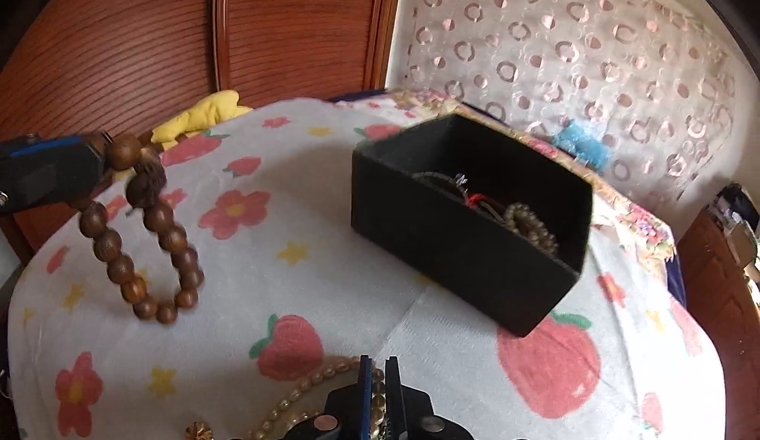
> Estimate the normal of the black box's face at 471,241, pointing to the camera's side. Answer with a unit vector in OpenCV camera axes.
[-0.60, 0.46, -0.65]
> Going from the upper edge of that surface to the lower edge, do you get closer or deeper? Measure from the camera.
Deeper.
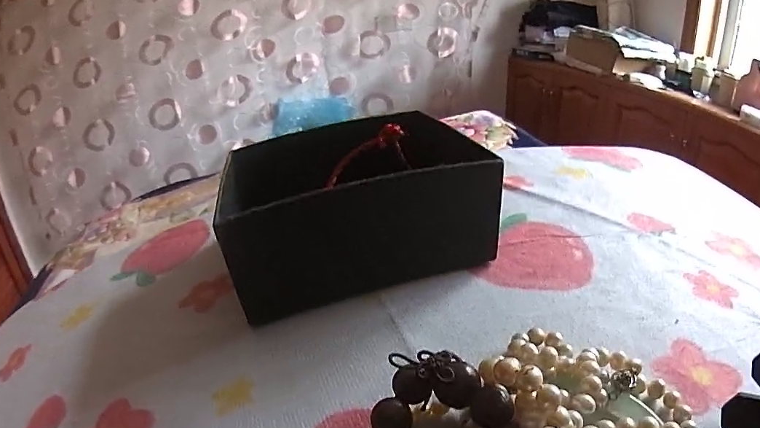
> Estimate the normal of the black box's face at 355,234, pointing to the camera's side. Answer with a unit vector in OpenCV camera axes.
[0.26, 0.39, -0.89]
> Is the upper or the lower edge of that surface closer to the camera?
The upper edge.
